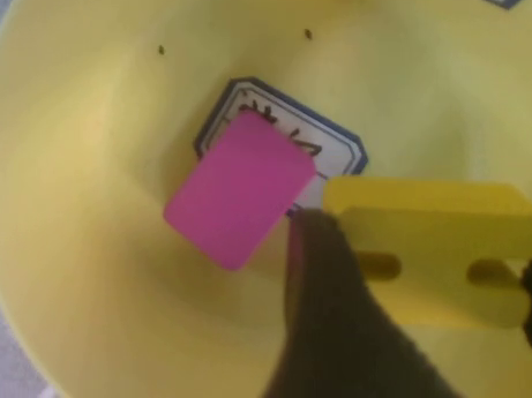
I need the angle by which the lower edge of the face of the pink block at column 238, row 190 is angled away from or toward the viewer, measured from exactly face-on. 7° away
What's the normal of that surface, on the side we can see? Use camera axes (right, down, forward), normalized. [0.00, 0.13, -0.99]
